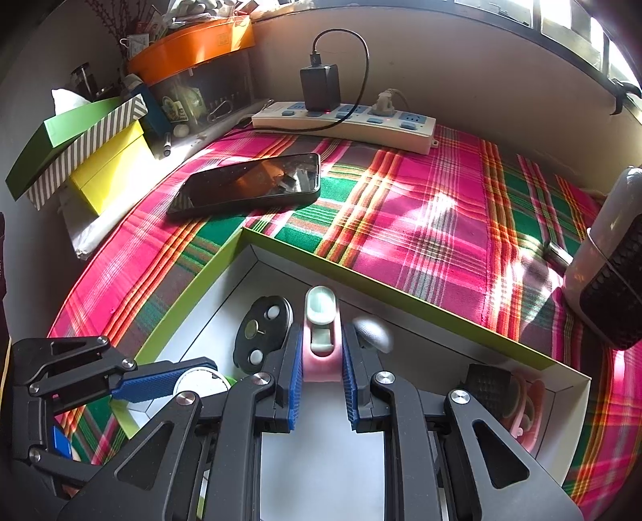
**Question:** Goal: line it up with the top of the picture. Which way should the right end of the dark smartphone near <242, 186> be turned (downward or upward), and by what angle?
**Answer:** Turn it down by 10°

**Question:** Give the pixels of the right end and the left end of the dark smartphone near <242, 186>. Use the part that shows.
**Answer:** <321, 176> and <165, 203>

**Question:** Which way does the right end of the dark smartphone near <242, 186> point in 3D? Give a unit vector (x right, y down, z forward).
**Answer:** [0.99, -0.08, -0.07]

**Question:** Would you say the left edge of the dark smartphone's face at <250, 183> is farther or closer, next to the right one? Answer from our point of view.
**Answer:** Farther

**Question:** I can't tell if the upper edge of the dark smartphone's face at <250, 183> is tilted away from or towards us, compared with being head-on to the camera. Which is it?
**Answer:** Away

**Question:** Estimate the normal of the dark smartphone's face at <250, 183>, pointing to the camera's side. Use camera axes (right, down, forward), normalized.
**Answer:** [-0.10, -0.59, -0.80]

